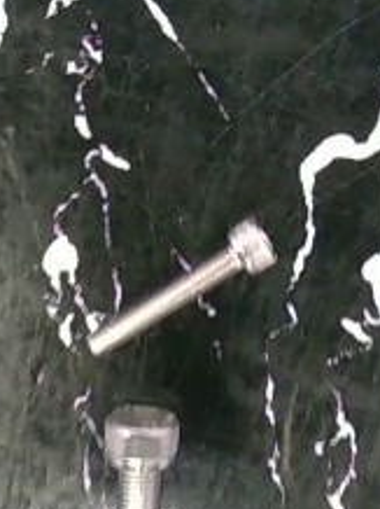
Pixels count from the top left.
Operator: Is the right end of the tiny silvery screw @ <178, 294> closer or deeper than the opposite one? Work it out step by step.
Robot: Ends: right <268, 239>; left <89, 348>
Axis, left to right (right, down, forward): (0.84, -0.51, -0.17)
Result: Closer.
